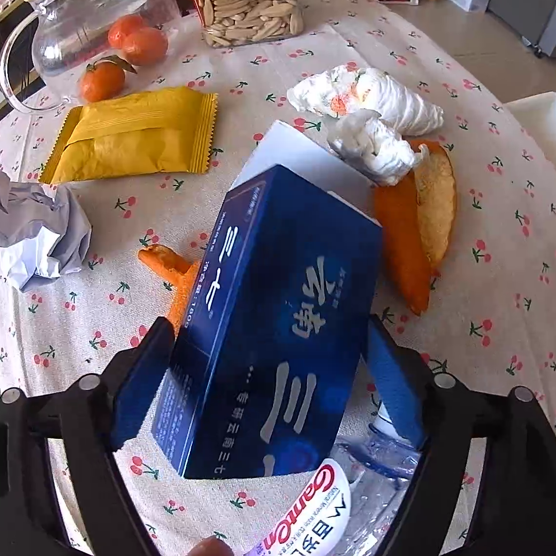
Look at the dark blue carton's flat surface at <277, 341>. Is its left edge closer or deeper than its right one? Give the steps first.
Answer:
Normal (right, down, forward): [0.42, -0.01, -0.91]
Result: Closer.
